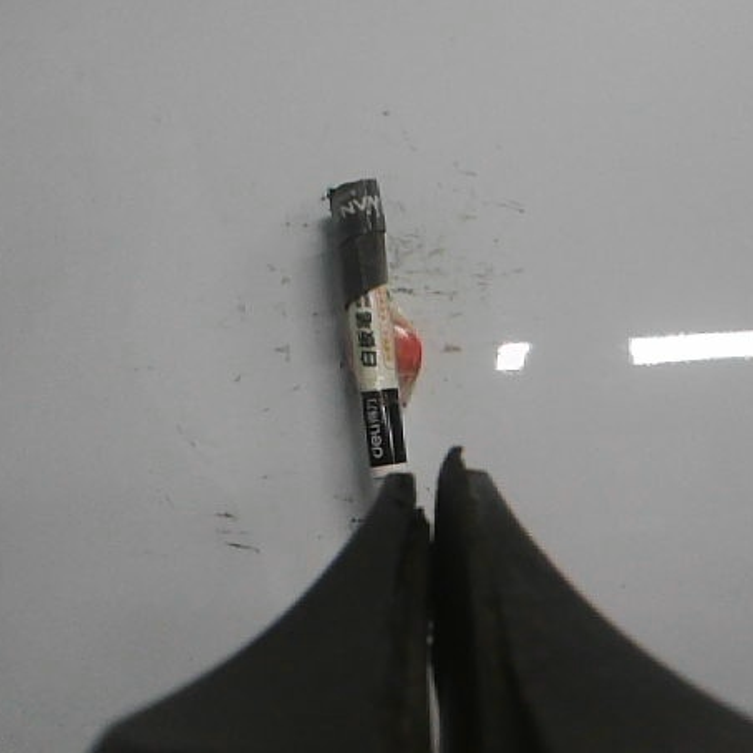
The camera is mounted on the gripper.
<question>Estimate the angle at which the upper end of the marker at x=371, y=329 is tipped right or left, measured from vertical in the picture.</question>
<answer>Left by 7 deg.</answer>
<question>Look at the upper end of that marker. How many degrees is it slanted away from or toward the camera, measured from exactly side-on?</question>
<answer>Away from the camera by 6 deg.</answer>
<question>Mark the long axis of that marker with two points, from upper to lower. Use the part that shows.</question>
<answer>x=353, y=180 and x=388, y=476</answer>
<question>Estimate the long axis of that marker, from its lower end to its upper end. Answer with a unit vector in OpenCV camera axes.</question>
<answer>(-0.12, -0.99, 0.05)</answer>
